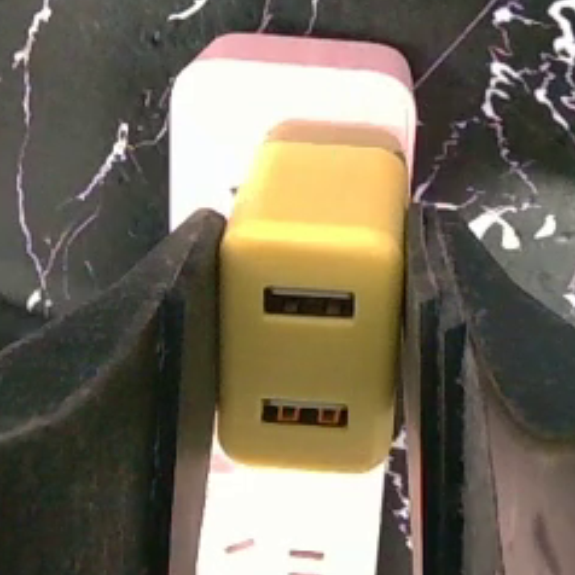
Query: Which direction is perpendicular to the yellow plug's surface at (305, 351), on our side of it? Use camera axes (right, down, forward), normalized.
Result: (-0.15, 0.45, -0.88)
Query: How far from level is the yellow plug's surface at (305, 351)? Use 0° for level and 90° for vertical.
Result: 19 degrees.
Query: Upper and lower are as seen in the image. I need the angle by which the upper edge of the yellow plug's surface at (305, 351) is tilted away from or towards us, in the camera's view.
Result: 31 degrees towards us.
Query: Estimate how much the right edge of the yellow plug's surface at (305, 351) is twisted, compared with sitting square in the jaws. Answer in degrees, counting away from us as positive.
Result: -6
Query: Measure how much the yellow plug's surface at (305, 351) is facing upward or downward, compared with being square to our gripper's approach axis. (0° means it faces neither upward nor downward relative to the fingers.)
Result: 34 degrees upward.
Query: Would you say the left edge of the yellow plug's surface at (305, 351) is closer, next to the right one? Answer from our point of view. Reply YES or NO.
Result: NO
